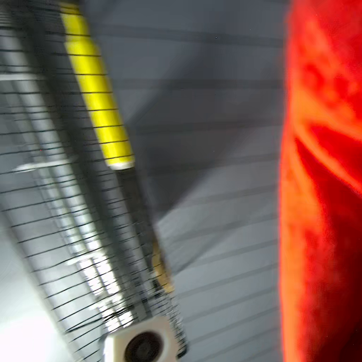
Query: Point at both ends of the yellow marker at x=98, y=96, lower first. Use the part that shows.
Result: x=123, y=169 and x=67, y=3
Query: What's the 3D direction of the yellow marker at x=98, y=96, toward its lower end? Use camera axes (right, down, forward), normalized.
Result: (0.22, 0.97, 0.12)
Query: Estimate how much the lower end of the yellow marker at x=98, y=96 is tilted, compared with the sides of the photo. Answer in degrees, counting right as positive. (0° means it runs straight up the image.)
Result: 19
